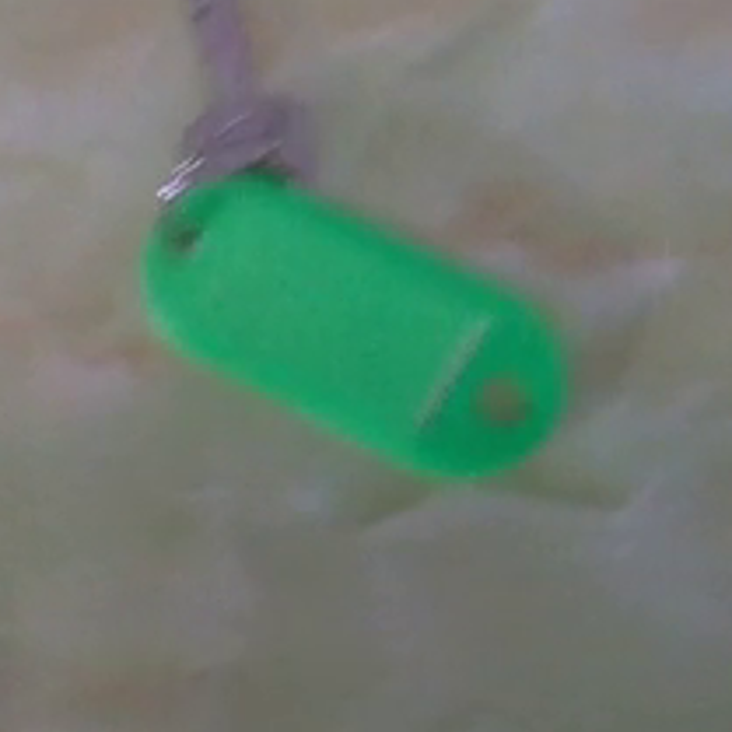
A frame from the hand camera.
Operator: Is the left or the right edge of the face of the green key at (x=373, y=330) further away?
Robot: the right edge
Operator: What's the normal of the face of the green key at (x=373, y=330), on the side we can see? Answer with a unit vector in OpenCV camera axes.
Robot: (0.20, -0.11, -0.97)
